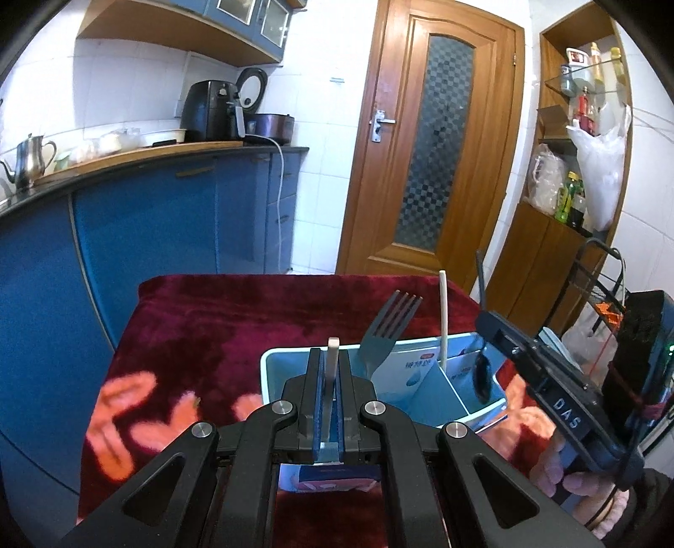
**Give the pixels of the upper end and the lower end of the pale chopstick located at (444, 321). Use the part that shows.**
(442, 270) and (442, 372)

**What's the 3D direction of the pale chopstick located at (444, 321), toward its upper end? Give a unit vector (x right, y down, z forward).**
[-0.19, -0.94, -0.29]

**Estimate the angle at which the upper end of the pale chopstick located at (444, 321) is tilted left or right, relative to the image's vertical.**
0 degrees

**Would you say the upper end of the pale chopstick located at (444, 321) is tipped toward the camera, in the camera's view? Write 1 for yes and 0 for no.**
1

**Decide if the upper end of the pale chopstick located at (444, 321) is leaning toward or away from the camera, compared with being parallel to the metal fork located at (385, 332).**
Toward

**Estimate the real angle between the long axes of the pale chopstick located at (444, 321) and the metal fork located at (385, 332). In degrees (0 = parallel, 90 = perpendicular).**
36 degrees

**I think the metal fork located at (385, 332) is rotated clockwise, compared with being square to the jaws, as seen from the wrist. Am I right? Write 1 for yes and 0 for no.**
1

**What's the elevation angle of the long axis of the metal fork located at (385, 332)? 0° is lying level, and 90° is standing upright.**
69 degrees

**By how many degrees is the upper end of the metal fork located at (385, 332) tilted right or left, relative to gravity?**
12 degrees right

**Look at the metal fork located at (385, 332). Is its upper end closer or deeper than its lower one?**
Closer

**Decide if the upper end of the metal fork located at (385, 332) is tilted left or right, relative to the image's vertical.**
Right

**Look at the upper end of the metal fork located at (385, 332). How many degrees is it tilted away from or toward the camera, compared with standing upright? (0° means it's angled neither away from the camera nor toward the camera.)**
18 degrees away

